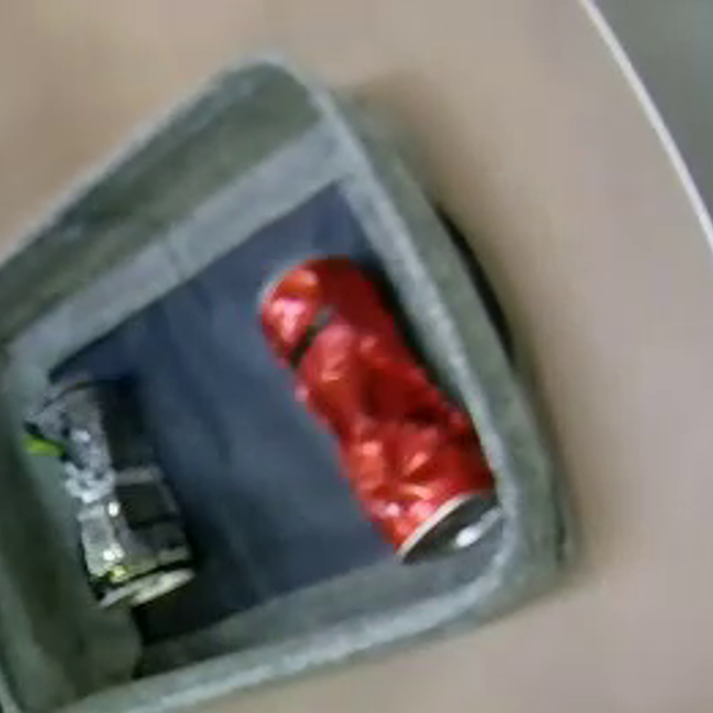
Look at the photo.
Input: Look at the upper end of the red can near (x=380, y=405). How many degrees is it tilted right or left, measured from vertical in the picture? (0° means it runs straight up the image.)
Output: 31 degrees left
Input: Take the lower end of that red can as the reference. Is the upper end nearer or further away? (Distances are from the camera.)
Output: further away
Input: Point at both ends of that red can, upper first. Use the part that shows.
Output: (x=291, y=267) and (x=460, y=547)
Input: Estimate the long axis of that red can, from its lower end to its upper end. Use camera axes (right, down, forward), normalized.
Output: x=-0.49, y=-0.77, z=0.41
